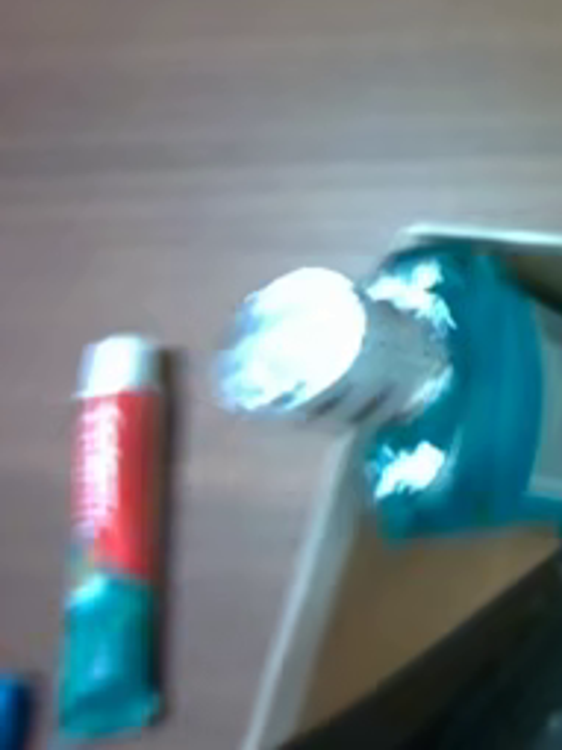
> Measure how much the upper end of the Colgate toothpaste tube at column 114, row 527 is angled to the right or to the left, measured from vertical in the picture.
Right by 2 deg.
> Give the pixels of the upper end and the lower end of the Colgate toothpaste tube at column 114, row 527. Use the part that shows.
column 120, row 336 and column 105, row 736
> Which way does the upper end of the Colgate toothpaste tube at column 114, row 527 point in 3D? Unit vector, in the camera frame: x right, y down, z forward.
(-0.06, -0.97, 0.24)
